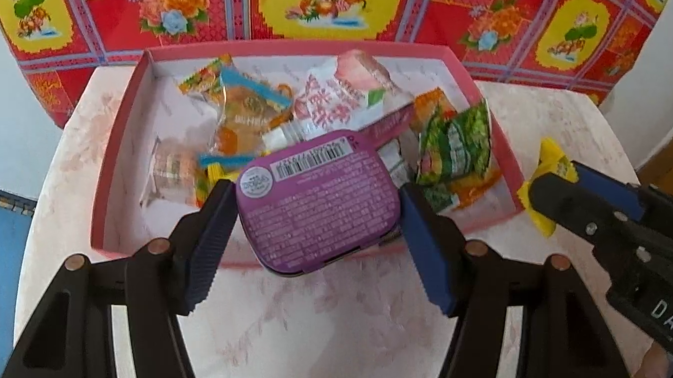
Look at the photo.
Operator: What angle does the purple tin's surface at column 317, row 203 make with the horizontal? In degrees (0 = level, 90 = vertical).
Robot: 11 degrees
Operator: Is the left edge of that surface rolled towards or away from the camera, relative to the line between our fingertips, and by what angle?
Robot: 2 degrees away from the camera
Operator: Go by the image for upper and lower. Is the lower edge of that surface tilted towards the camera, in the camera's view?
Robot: Yes
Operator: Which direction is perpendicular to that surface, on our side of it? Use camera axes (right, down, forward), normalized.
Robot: [0.04, -0.30, -0.95]
